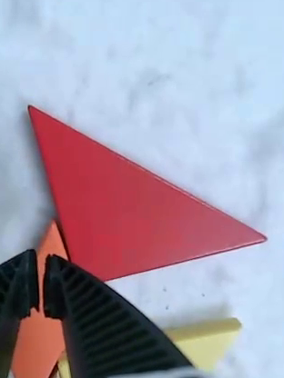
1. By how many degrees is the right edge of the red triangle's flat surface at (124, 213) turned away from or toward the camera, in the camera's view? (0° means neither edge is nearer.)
away by 5°
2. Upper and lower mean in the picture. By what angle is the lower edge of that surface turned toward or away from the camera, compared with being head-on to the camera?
away by 8°
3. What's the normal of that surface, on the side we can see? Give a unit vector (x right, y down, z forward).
[0.13, 0.08, -0.99]
